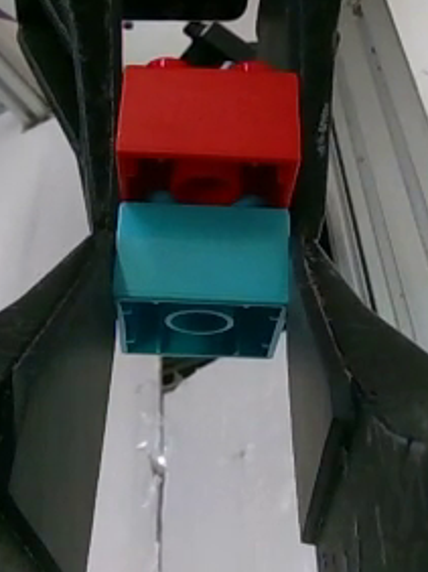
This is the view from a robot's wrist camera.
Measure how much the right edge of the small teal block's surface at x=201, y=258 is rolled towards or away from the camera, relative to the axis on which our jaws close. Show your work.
Normal (right, down, forward): x=0.01, y=-0.32, z=-0.95
Line between the fingertips: x=1.00, y=0.01, z=-0.03
Result: away from the camera by 2°
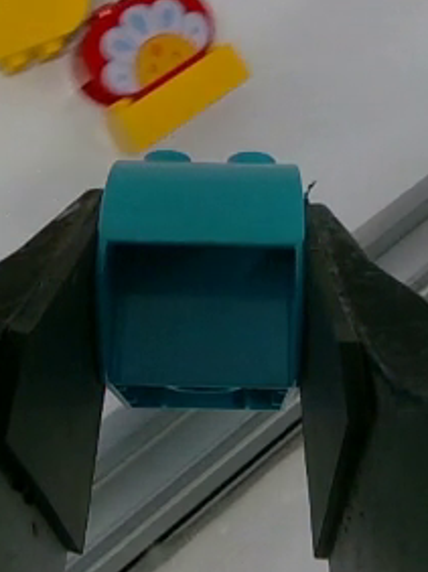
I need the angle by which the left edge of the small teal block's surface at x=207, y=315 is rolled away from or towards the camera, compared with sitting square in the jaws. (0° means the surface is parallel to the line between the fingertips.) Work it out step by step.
Normal (right, down, forward): x=-0.06, y=0.12, z=-0.99
Line between the fingertips: x=1.00, y=0.01, z=-0.03
Result: away from the camera by 1°
